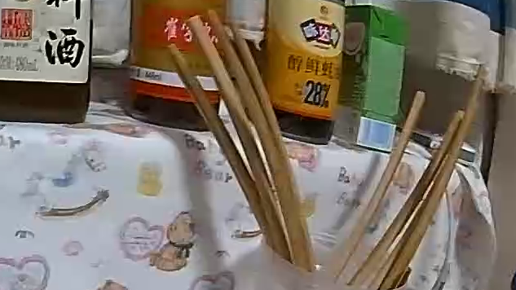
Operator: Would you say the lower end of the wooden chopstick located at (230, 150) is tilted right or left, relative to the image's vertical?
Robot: Right.
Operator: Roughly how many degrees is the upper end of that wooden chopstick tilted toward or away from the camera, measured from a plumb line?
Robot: 0 deg.
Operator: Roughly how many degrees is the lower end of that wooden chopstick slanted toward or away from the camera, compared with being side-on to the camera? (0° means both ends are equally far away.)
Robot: Away by 7 deg.
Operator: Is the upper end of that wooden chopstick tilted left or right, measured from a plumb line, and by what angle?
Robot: Left by 38 deg.
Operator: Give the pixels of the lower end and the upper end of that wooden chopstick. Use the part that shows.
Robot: (281, 260) and (168, 45)
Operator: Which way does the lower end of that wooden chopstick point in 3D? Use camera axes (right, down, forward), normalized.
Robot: (0.48, 0.87, 0.14)
